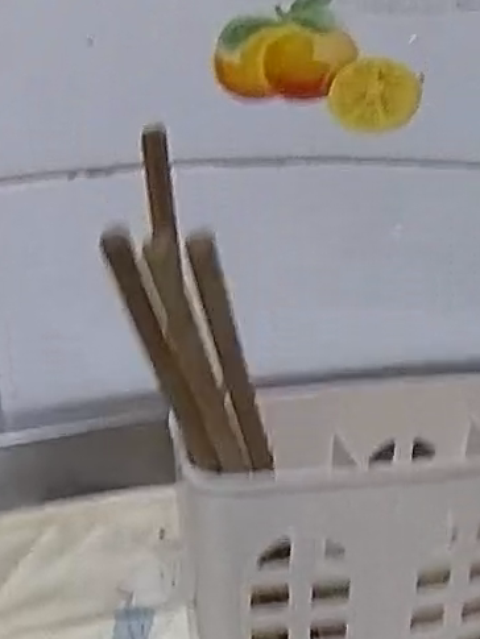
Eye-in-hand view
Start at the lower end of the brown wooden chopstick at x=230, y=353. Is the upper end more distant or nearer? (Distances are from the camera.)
nearer
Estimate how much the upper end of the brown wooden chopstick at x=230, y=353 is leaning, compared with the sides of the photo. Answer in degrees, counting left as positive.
15
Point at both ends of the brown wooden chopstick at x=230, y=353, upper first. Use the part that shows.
x=198, y=233 and x=264, y=472
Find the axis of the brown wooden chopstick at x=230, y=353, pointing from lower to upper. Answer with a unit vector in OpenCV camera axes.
x=-0.19, y=-0.73, z=-0.66
